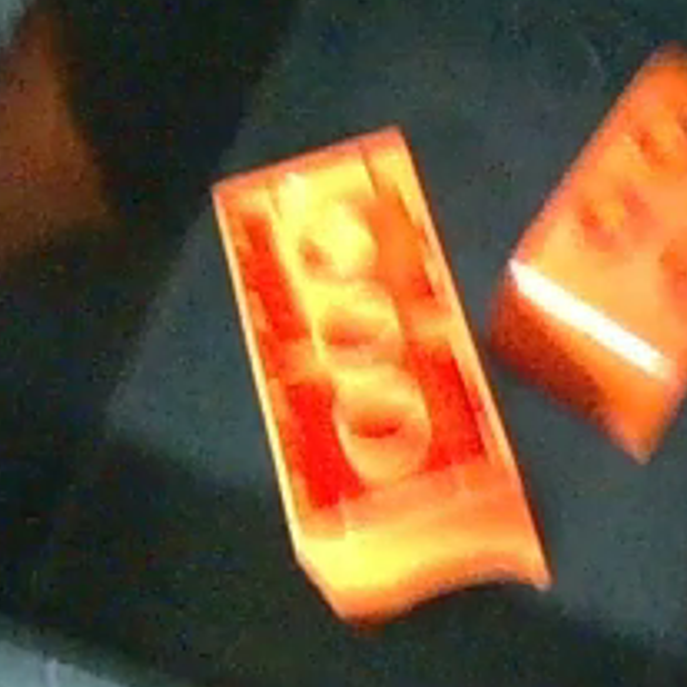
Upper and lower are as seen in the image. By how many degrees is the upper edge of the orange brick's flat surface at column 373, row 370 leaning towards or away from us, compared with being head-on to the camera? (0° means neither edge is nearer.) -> 30 deg away
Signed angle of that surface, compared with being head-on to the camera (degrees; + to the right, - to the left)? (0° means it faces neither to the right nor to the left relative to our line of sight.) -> -12
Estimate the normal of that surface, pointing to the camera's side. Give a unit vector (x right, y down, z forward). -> [-0.20, -0.50, -0.84]
